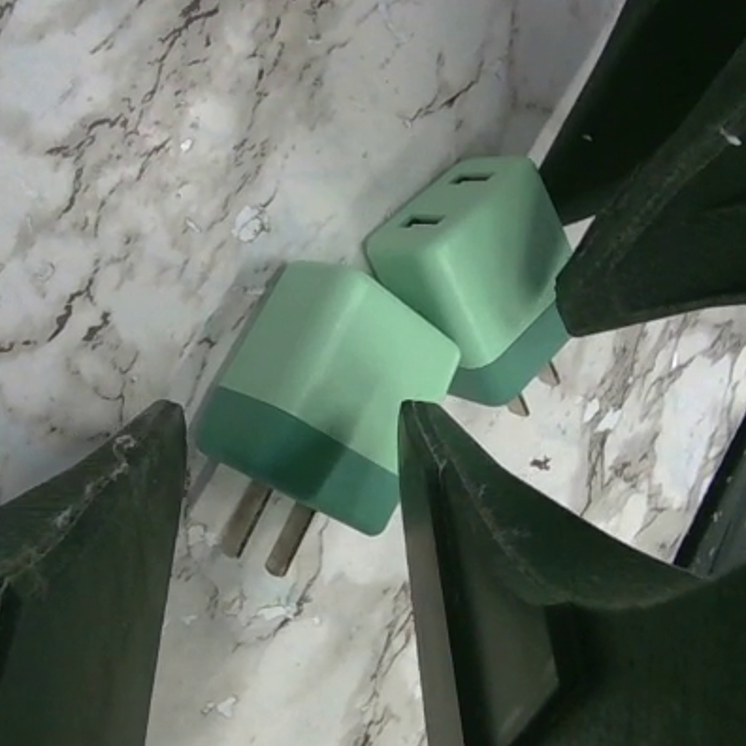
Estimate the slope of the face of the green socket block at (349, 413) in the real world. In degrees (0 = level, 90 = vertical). 3 degrees.
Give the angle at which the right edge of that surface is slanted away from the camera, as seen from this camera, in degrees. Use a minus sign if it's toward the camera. 37
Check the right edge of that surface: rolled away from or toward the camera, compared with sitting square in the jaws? Away.
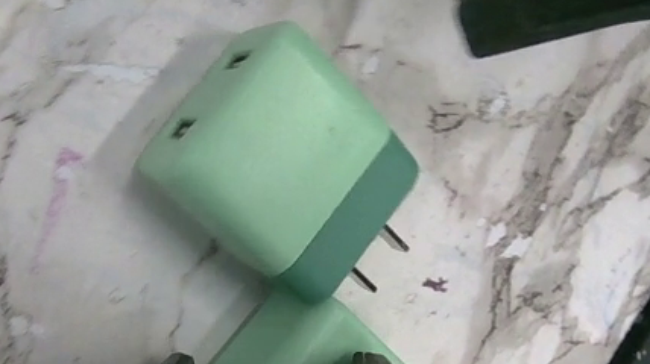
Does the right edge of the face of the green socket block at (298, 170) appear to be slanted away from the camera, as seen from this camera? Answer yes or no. Yes.
